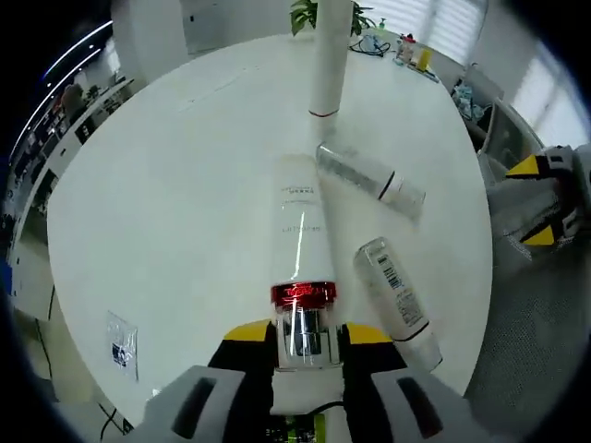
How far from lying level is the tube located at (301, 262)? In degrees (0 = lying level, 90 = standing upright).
6°

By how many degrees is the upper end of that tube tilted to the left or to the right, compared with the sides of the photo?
4° left

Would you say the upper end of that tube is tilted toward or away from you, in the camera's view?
away

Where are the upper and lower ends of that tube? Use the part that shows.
(295, 154) and (308, 368)

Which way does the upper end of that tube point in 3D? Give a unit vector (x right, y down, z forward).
x=-0.04, y=-0.83, z=0.56

